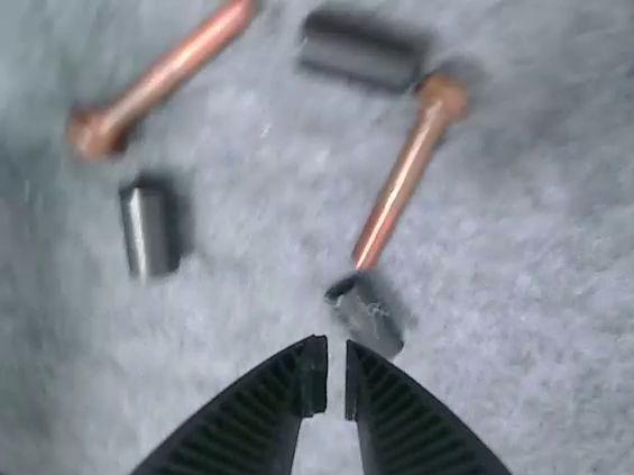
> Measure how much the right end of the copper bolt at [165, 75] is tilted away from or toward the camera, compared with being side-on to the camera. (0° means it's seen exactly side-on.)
toward by 14 degrees
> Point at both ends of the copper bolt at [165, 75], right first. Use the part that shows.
[251, 0] and [77, 152]
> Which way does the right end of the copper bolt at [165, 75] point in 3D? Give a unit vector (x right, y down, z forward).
(0.79, -0.58, -0.21)
